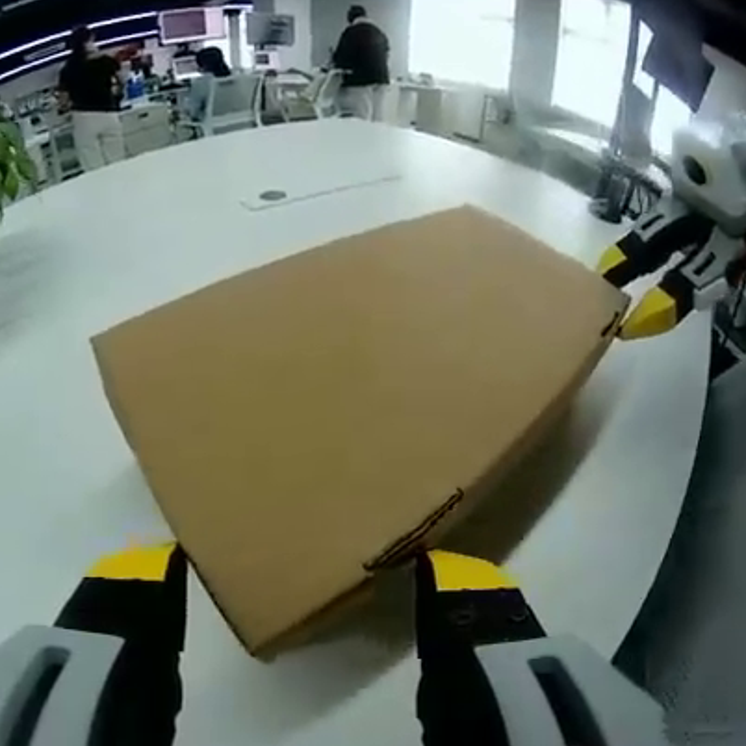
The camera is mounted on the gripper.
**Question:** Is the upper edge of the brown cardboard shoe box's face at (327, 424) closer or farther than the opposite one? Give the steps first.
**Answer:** Normal (right, down, forward): x=0.11, y=-0.69, z=-0.72
Result: farther

